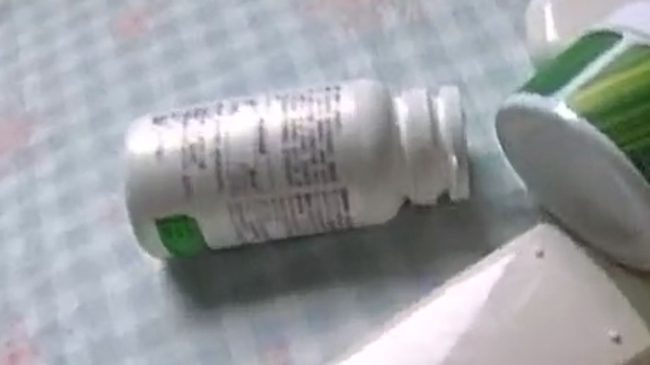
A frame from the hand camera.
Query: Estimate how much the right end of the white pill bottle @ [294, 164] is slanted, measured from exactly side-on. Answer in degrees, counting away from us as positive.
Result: -4
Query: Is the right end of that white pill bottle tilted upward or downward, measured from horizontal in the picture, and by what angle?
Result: Up by 8°.
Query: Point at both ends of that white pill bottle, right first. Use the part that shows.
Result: [467, 144] and [123, 195]
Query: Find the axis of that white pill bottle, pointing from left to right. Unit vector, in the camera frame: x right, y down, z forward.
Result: [0.99, -0.12, -0.04]
